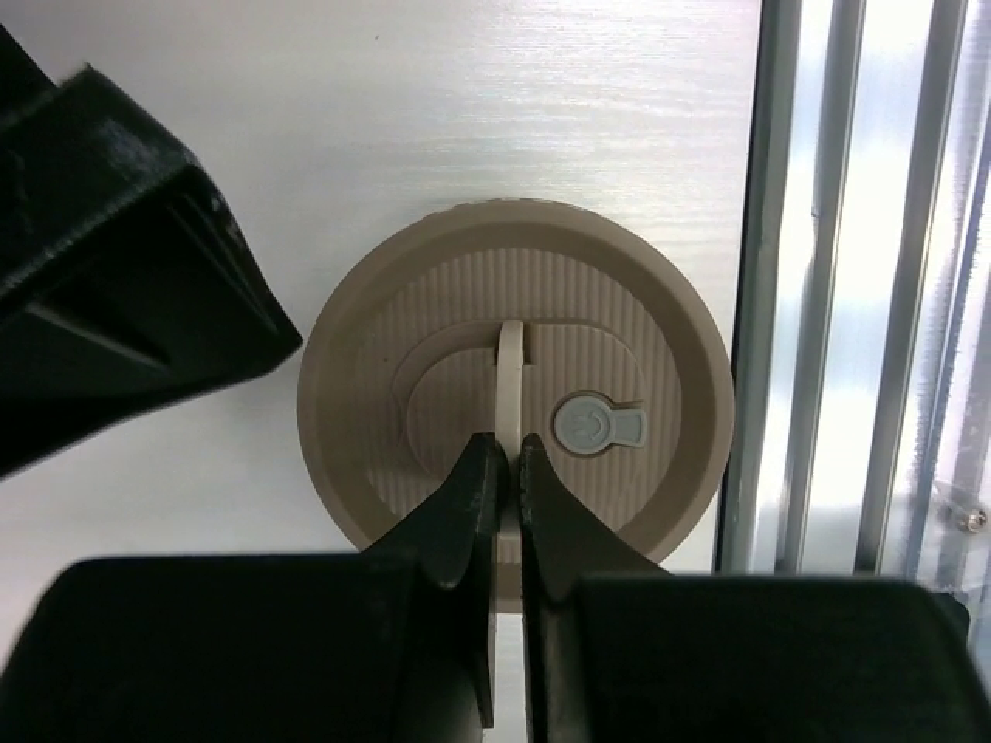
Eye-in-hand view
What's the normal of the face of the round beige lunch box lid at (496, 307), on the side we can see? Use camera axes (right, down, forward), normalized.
(-0.02, 0.24, -0.97)

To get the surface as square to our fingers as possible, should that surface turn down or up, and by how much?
turn it 36° down

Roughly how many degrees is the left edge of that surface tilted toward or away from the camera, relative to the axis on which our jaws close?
1° toward

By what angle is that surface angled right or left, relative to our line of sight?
1° left

